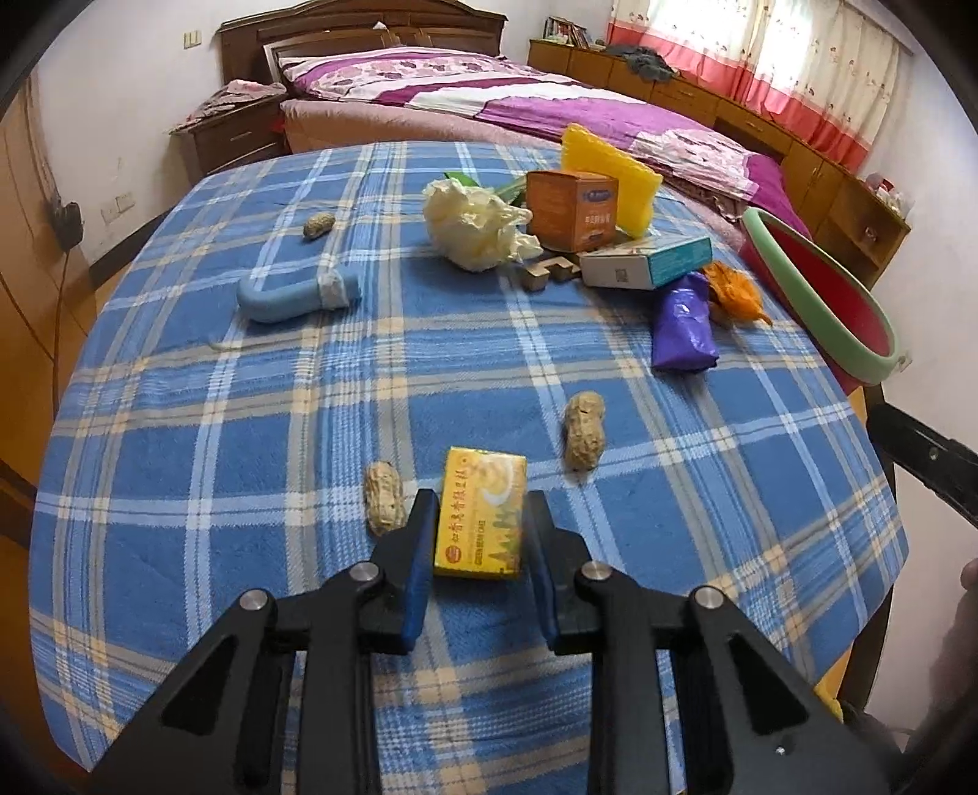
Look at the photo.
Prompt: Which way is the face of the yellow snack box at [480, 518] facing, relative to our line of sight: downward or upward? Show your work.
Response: Normal (right, down, forward): x=0.12, y=-0.47, z=-0.87
Result: Up.

